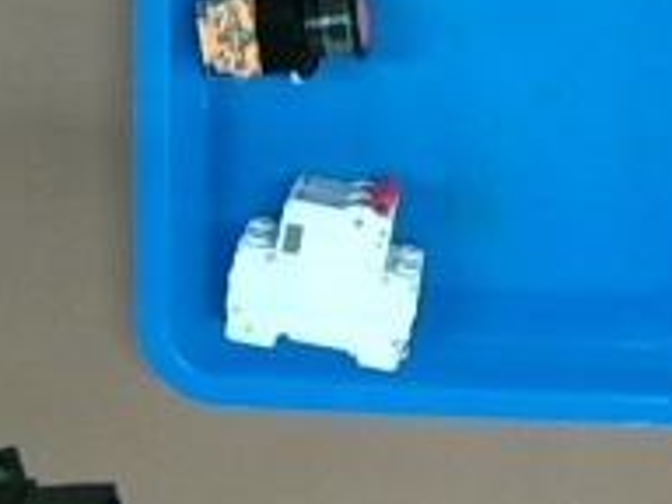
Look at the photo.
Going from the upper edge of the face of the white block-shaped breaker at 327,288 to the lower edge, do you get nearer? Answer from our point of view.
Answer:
no
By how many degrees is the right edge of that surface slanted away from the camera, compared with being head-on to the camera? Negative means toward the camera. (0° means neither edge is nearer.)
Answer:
-5
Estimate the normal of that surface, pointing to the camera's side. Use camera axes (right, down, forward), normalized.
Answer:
x=-0.08, y=0.32, z=-0.95
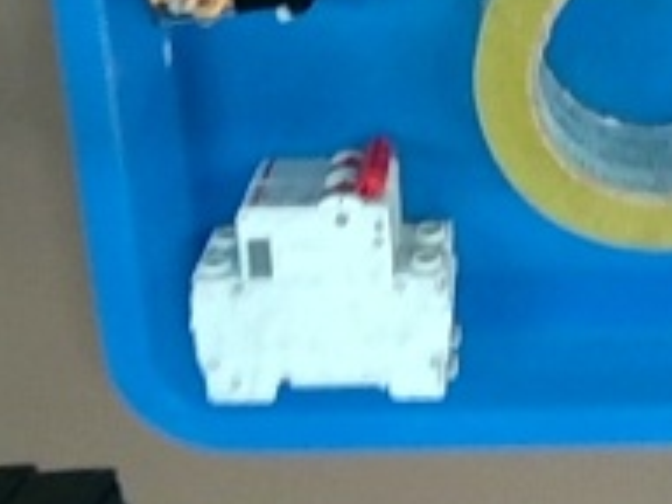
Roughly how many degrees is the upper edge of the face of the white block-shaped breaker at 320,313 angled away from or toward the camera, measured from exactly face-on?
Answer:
toward by 30 deg
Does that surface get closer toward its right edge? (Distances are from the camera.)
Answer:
yes
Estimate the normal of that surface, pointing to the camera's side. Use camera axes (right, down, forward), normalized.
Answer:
x=-0.12, y=0.46, z=-0.88
